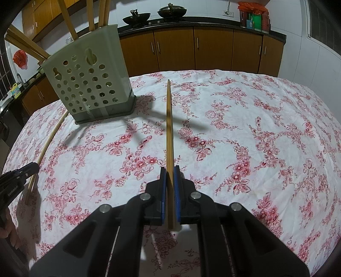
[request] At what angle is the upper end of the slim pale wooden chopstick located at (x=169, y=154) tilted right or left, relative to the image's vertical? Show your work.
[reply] Ends: upper (x=168, y=79); lower (x=171, y=229)
Result: left by 1°
